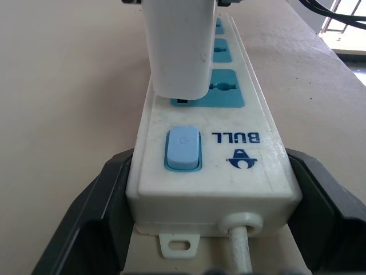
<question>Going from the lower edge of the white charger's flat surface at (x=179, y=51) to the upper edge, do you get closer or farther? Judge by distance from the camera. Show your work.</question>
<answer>Normal (right, down, forward): x=-0.03, y=0.75, z=-0.66
Result: closer</answer>
